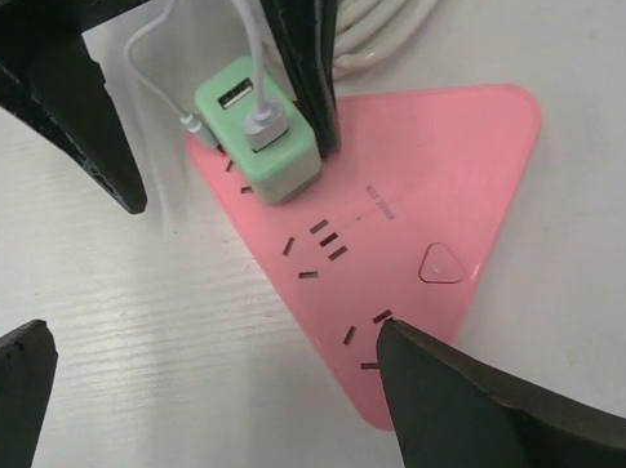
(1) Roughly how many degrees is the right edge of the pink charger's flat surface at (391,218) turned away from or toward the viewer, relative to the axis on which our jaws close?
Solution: Toward by 17 deg.
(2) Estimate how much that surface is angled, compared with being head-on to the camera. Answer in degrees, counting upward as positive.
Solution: 2
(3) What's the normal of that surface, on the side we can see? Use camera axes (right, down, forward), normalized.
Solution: x=-0.15, y=-0.01, z=-0.99
